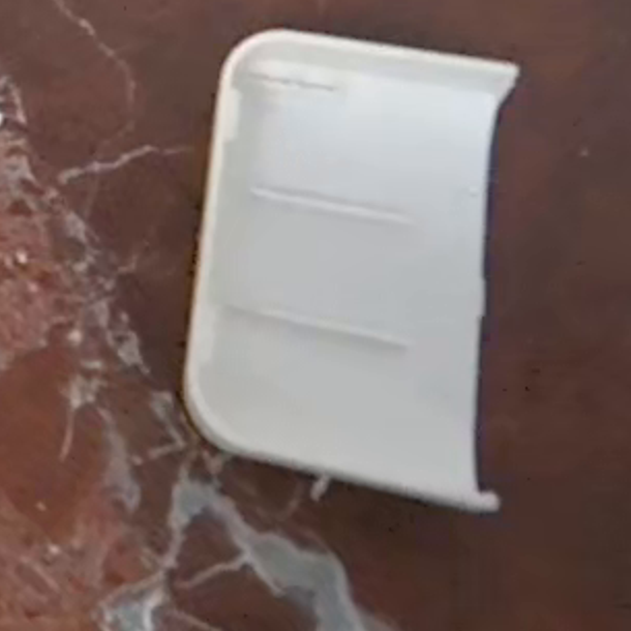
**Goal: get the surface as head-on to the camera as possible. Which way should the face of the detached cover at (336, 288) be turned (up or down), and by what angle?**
turn it down by 12°

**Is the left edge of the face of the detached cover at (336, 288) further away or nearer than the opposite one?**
nearer

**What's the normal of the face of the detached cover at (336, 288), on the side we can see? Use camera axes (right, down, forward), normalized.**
[0.42, -0.17, -0.89]

